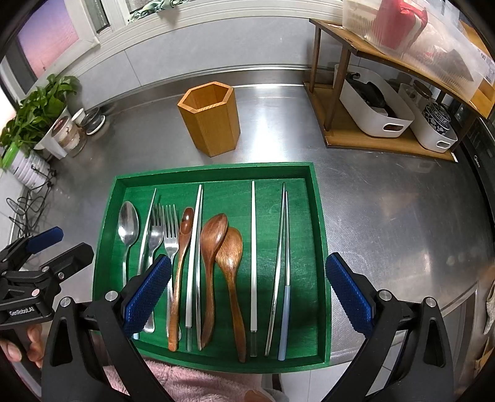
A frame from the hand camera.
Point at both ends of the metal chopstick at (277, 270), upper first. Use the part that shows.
(283, 181) and (266, 356)
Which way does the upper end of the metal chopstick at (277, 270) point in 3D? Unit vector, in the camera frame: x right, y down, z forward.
(0.13, -0.89, 0.44)
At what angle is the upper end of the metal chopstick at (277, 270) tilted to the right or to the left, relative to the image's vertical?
6° right
